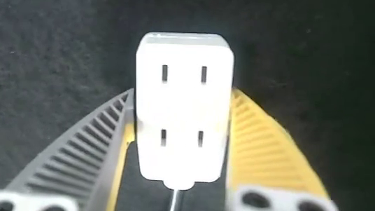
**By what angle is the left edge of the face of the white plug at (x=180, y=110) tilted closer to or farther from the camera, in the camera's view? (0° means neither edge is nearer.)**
Closer to the camera by 2°

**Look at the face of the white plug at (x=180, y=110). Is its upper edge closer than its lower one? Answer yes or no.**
Yes

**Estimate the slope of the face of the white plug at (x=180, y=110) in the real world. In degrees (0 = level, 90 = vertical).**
1°

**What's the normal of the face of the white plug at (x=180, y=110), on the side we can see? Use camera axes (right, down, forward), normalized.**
x=0.05, y=0.47, z=-0.88

